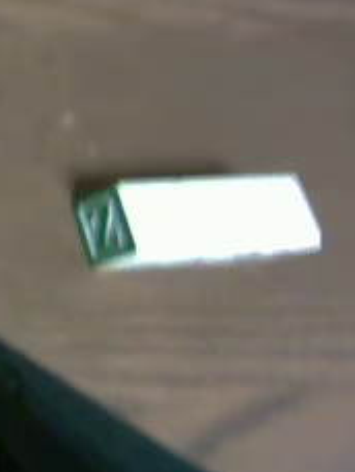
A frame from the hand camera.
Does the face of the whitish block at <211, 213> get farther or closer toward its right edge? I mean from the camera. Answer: Farther.
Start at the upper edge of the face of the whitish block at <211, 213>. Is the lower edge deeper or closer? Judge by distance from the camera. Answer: Closer.
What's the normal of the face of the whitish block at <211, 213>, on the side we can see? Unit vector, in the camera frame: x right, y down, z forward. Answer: x=0.65, y=-0.26, z=-0.71
